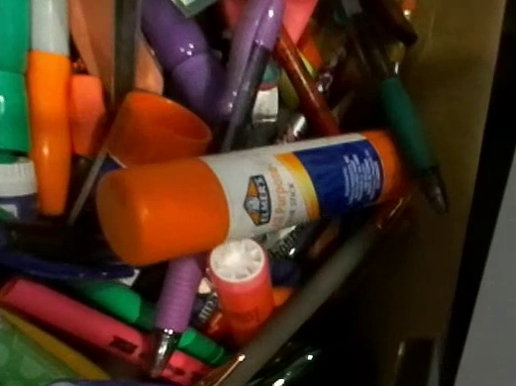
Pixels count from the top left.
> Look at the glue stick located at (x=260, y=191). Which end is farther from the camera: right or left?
The right end
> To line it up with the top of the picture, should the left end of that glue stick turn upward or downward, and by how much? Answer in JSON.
{"turn": "up", "degrees": 12}
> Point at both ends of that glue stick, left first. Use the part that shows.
(x=100, y=223) and (x=403, y=162)
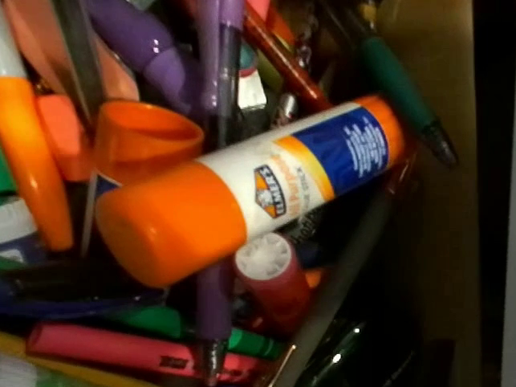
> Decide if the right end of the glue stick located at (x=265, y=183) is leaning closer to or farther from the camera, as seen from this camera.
Farther
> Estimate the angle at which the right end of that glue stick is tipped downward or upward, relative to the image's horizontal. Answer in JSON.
{"direction": "up", "degrees": 26}
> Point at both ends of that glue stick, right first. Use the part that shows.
(x=398, y=119) and (x=114, y=255)
